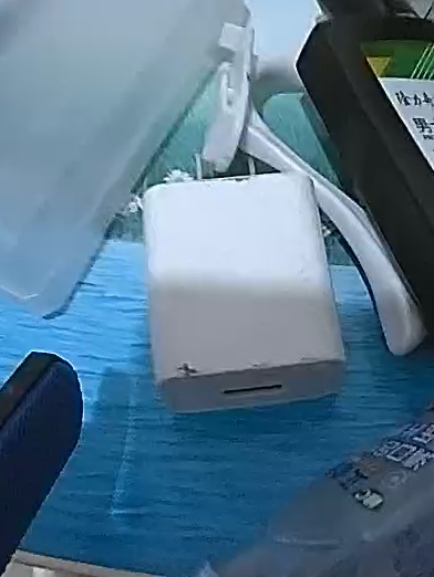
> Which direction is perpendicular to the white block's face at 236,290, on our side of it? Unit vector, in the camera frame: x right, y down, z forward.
x=-0.09, y=-0.38, z=-0.92
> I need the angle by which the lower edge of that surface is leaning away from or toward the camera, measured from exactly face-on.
toward by 22 deg
